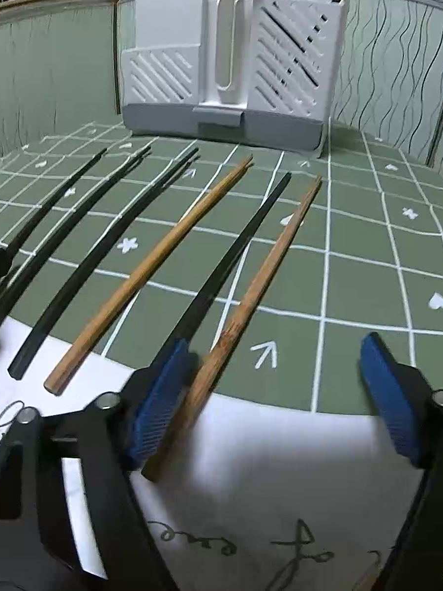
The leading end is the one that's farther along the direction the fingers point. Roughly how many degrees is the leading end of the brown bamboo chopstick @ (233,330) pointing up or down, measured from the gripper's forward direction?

29 degrees up

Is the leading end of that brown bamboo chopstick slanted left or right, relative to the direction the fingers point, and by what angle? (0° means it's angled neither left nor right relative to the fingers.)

24 degrees right

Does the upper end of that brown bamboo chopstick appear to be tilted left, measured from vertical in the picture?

no

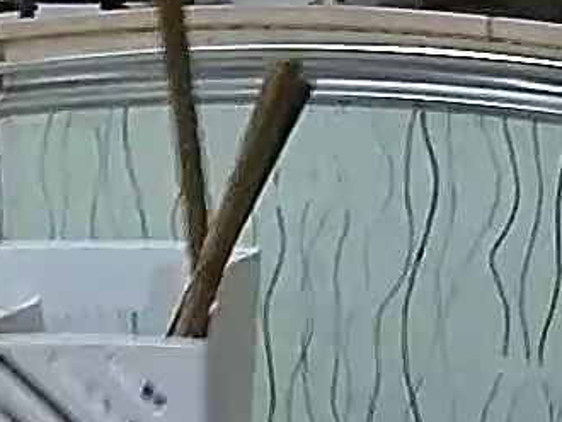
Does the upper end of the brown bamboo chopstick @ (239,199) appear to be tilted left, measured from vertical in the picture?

no

